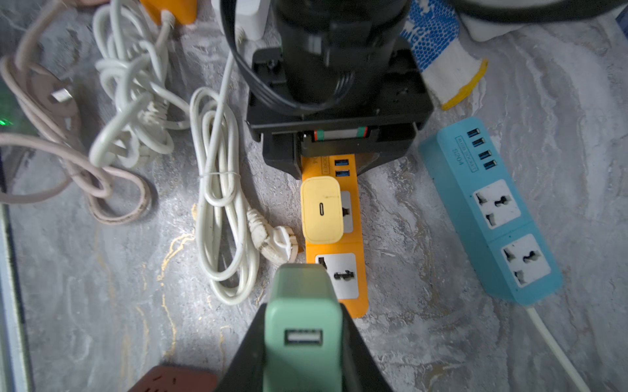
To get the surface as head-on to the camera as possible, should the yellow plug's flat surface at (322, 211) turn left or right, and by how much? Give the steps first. Normal (right, down, forward): (0.03, -0.12, -0.99)
Result: Turn it left by 4 deg.
